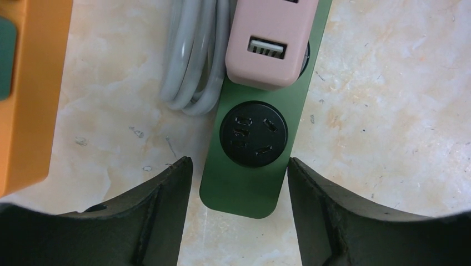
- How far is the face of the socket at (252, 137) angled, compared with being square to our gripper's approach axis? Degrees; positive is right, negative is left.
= 4
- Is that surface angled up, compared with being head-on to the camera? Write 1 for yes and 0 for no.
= 0
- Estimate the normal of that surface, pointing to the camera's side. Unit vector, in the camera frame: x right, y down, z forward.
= [0.04, 0.18, -0.98]
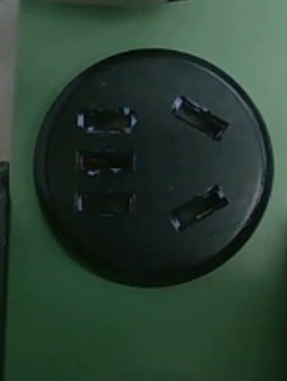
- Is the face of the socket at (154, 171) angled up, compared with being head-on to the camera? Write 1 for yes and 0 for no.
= 1
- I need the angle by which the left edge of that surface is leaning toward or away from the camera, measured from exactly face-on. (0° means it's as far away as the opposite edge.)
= Away by 1 degree
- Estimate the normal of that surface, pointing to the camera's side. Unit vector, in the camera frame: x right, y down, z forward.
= [-0.03, -0.12, -0.99]
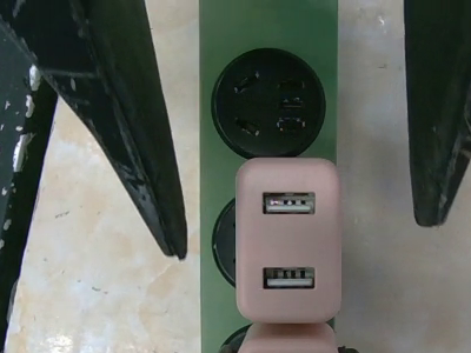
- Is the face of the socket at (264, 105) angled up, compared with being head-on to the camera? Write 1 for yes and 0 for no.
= 1
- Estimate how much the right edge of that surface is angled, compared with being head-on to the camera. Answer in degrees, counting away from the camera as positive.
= -5
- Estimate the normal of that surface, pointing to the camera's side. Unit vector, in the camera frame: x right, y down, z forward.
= [-0.13, -0.17, -0.98]
